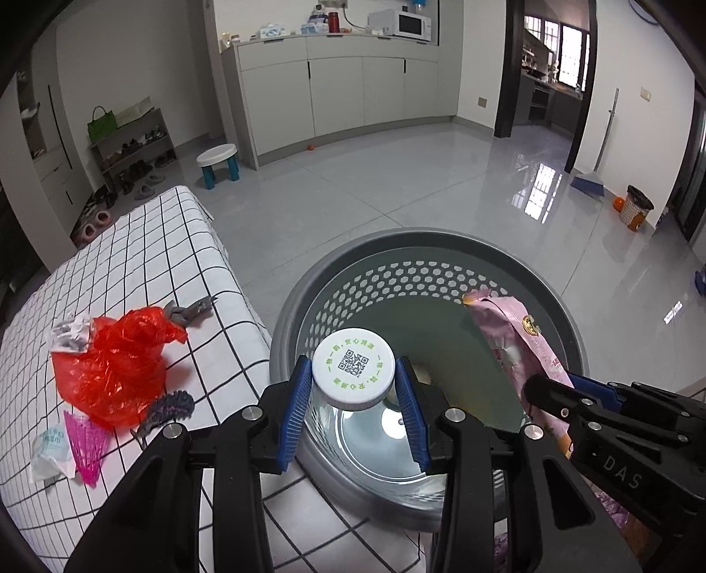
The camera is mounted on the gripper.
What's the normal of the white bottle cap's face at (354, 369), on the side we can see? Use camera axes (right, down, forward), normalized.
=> x=-0.02, y=-0.65, z=-0.76
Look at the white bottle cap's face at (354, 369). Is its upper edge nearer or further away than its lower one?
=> further away
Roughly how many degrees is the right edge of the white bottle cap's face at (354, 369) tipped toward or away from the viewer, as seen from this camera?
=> toward the viewer by 1°
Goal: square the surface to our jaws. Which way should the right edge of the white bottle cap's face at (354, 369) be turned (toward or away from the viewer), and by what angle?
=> turn it away from the viewer by 2°
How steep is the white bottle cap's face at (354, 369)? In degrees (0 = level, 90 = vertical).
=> 1°
